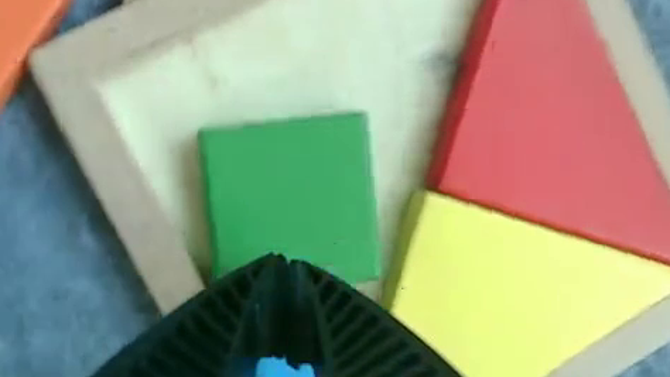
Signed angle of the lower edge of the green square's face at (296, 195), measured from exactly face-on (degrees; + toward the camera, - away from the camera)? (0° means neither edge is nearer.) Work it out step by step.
Normal (right, down, forward): (0.16, 0.06, -0.98)
Result: -4
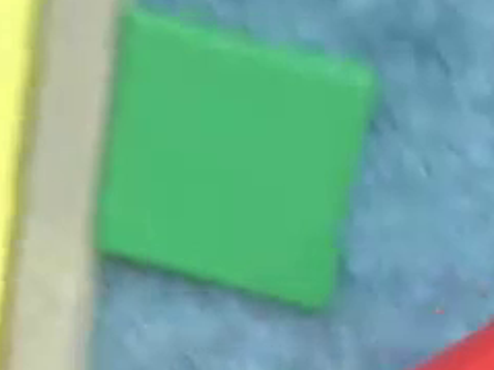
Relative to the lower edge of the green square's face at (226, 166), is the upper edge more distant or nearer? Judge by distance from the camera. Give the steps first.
Normal (right, down, forward): (-0.25, 0.23, -0.94)
Result: nearer
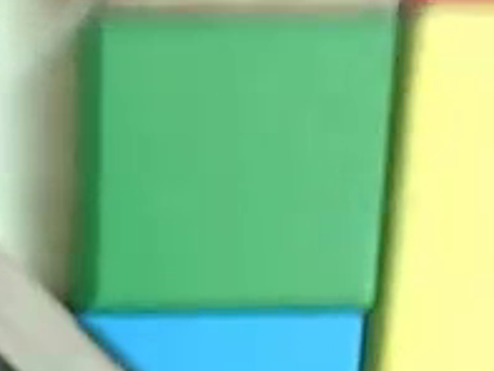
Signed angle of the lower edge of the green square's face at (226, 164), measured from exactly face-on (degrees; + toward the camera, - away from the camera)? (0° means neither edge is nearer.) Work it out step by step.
Normal (right, down, forward): (0.35, 0.02, -0.94)
Result: 0
